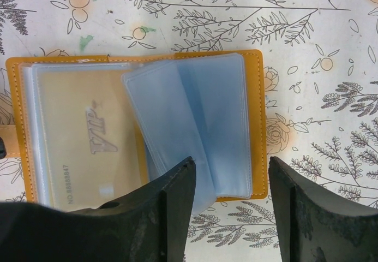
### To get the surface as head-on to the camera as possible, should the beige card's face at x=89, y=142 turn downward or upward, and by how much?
Turn it up by 8°

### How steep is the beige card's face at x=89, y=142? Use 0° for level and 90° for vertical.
6°

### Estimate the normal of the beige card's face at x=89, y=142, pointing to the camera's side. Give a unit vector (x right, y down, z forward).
x=0.00, y=0.08, z=-1.00

